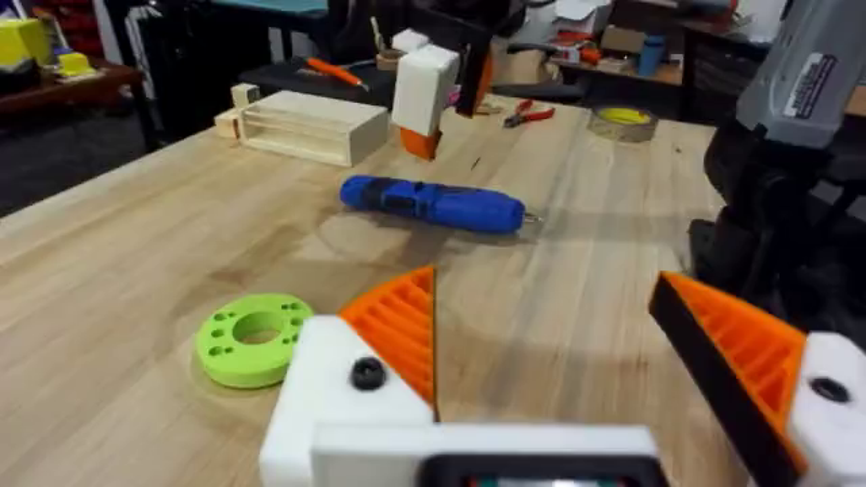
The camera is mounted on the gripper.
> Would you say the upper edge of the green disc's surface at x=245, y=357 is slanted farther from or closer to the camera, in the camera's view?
farther
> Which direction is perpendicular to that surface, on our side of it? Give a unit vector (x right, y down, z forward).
x=0.04, y=-0.84, z=-0.55
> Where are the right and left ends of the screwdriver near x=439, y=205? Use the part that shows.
x=537, y=222 and x=340, y=187
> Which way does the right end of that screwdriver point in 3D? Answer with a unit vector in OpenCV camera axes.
x=0.95, y=0.19, z=-0.26
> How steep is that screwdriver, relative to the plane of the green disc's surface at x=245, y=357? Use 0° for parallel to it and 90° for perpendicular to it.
1 degree
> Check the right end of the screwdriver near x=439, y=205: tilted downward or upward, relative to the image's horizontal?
down
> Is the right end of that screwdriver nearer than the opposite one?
yes
